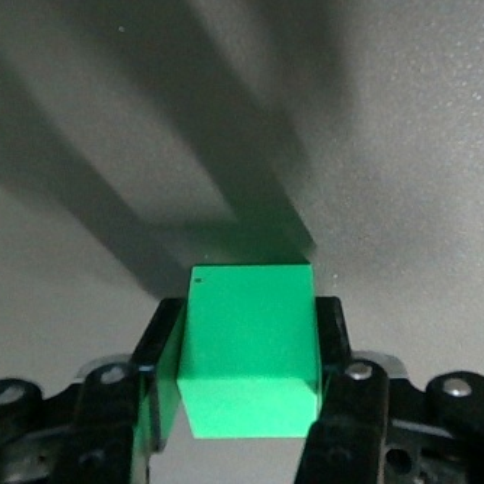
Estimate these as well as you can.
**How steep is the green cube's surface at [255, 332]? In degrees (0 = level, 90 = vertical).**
88 deg

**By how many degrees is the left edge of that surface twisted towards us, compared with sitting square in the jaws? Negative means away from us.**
1

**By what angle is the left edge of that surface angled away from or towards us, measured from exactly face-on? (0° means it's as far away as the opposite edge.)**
3 deg away from us

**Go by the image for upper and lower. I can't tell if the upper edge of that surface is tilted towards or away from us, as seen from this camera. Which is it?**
Away from us

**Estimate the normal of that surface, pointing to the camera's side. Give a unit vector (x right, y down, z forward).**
[-0.06, -0.62, -0.78]

